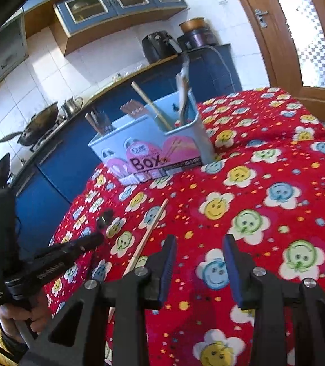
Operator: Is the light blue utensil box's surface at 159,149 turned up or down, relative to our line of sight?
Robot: Down.
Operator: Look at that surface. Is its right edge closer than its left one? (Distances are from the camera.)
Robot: Yes.
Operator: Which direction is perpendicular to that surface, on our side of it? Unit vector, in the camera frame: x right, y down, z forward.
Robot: x=-0.18, y=0.71, z=-0.68
